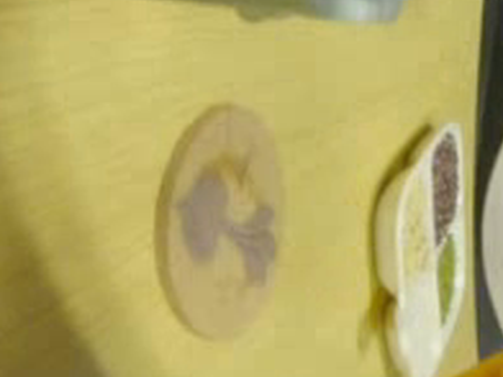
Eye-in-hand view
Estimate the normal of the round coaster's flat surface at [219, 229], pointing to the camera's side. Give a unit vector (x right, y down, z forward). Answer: (0.90, 0.09, -0.42)
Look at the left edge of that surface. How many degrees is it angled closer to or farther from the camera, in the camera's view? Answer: 63 degrees closer
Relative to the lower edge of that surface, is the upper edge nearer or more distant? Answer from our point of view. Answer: nearer
